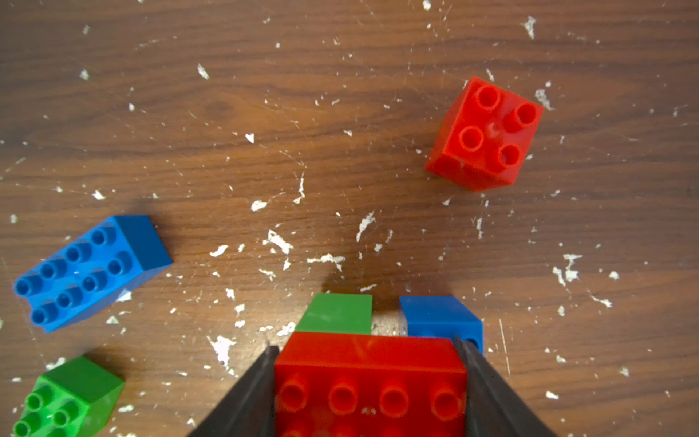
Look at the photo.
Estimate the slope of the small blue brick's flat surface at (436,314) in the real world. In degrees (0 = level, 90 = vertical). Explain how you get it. Normal (right, down, forward): [-0.02, -1.00, -0.05]
Up: [-0.09, 0.02, -1.00]
Result: 88 degrees
